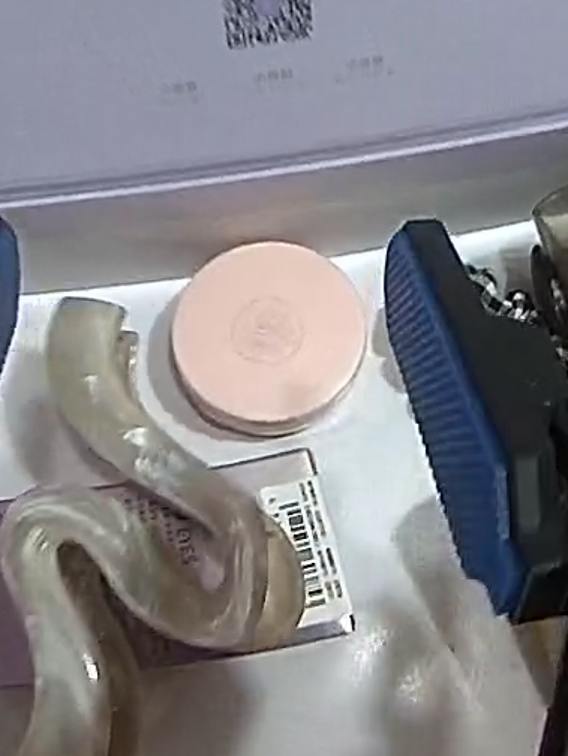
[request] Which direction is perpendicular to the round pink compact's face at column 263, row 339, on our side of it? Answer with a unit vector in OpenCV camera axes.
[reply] x=0.03, y=-0.28, z=-0.96
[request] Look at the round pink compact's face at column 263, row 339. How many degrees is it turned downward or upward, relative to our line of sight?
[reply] Up by 19°.
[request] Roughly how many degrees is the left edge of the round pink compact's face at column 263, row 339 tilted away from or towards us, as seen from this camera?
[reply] Towards by 1°.
